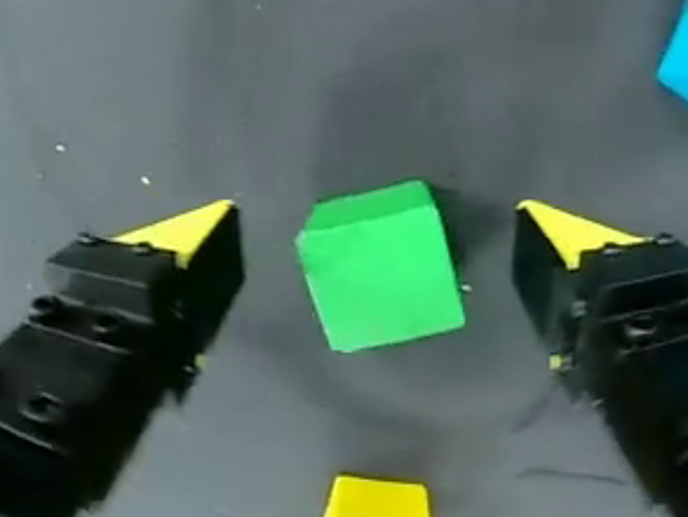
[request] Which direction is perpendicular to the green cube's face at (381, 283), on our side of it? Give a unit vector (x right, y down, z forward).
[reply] (-0.09, 0.32, -0.94)
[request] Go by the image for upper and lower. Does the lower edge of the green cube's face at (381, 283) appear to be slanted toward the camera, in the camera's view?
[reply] no
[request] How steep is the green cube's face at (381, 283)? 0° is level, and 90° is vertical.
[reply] 1°
